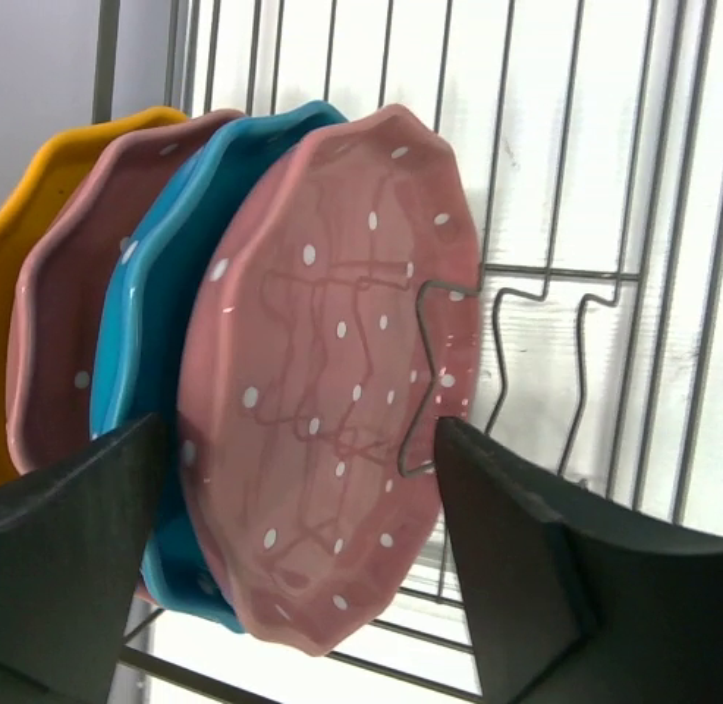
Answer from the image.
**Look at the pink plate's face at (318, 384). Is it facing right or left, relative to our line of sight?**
Right.

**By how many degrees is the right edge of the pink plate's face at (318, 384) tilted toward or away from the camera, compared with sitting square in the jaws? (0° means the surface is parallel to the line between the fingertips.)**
59° away.

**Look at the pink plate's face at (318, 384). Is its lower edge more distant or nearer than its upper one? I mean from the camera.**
More distant.

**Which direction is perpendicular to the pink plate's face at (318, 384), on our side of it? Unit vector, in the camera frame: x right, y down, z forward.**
(0.89, 0.12, -0.45)

